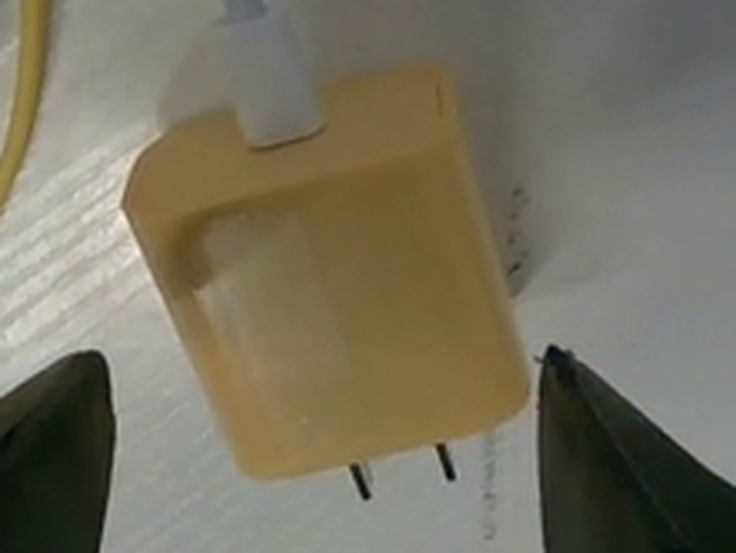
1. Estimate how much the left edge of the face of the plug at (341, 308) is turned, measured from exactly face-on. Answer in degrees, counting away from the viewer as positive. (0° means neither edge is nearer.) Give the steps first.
Normal (right, down, forward): (-0.02, 0.48, -0.88)
Result: 3
